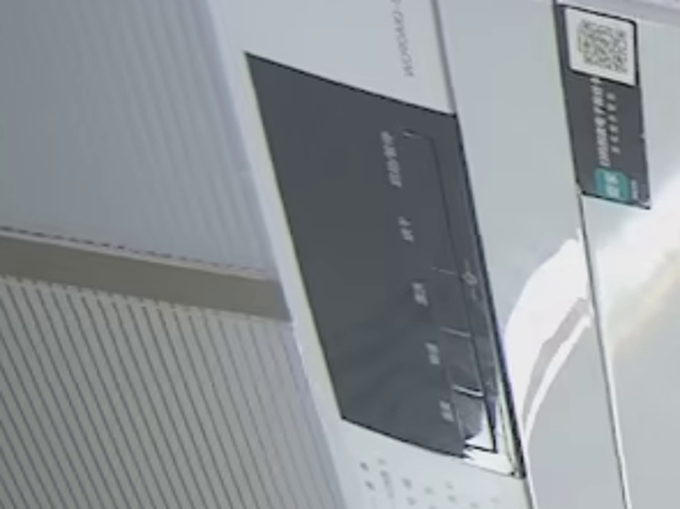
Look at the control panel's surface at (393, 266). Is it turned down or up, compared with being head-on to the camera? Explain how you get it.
Normal (right, down, forward): [-0.65, 0.42, -0.63]
Result: down

